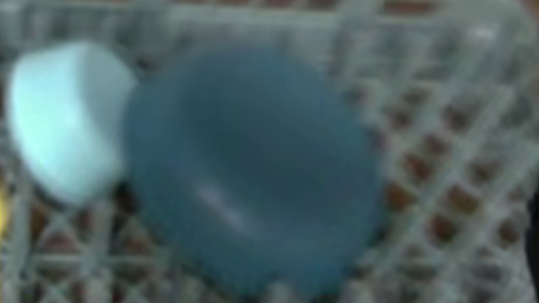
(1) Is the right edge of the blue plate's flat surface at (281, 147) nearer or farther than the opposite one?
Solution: farther
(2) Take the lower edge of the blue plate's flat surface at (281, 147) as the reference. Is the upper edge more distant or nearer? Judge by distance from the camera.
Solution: more distant
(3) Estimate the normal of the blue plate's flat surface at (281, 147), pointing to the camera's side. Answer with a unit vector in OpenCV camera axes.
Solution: [0.45, -0.52, -0.73]
